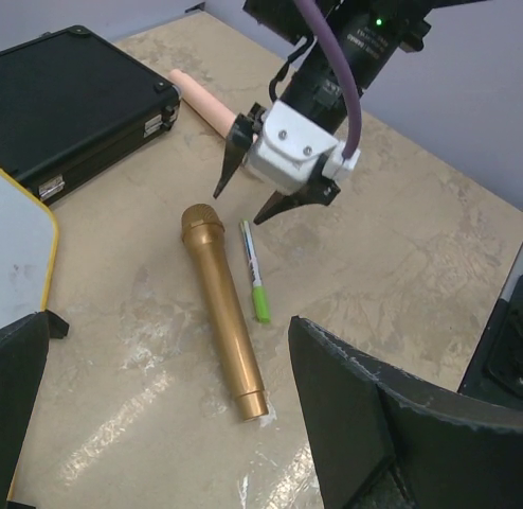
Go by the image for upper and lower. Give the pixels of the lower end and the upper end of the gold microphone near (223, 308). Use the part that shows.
(255, 417) and (193, 205)
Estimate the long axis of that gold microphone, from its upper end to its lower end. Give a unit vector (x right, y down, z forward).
(0.30, 0.86, -0.42)
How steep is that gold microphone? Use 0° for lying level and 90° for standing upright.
5°
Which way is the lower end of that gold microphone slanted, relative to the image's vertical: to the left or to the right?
Right
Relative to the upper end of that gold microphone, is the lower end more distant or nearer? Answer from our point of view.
Nearer
